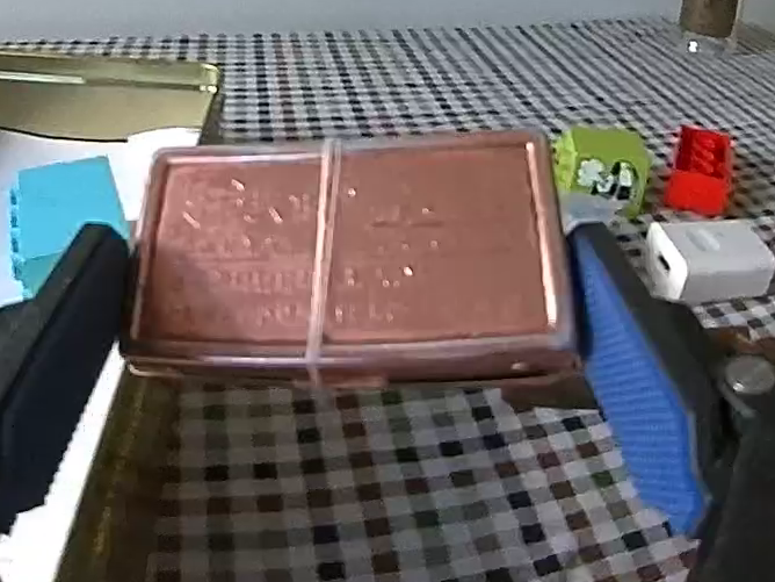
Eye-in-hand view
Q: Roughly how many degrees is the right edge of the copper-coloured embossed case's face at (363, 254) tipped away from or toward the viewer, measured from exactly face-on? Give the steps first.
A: Normal (right, down, forward): x=-0.07, y=-0.29, z=-0.95
Result: 6° toward
